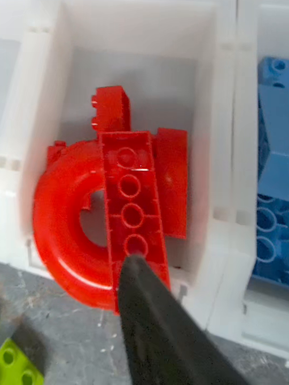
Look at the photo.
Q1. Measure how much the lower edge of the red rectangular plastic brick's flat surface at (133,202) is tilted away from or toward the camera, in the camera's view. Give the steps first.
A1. Normal (right, down, forward): x=-0.01, y=-0.07, z=-1.00
Result: 3° toward

